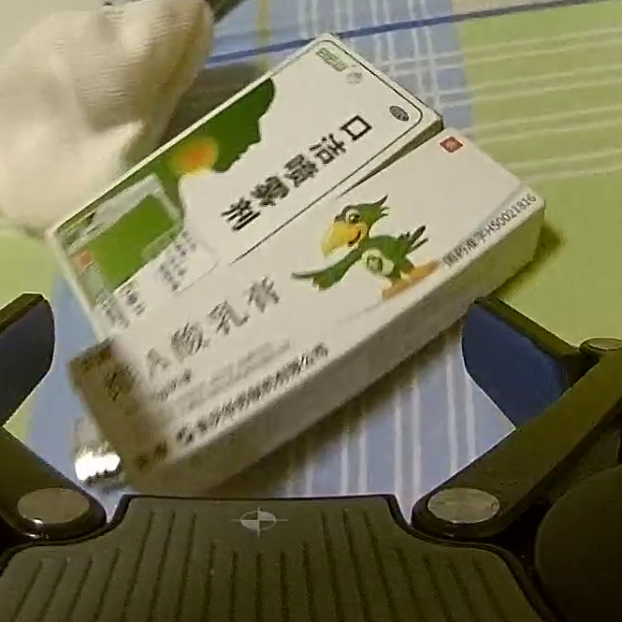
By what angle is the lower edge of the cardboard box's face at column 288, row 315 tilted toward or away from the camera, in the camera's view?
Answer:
Toward the camera by 29 degrees
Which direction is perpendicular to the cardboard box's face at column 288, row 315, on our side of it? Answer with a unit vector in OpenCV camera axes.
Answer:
(-0.14, -0.49, -0.86)
